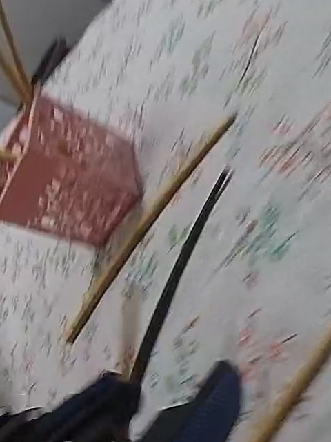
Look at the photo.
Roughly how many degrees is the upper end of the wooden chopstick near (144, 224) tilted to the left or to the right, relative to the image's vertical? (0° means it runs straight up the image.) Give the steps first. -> Ends: upper (235, 114); lower (67, 342)
Result: 36 degrees right
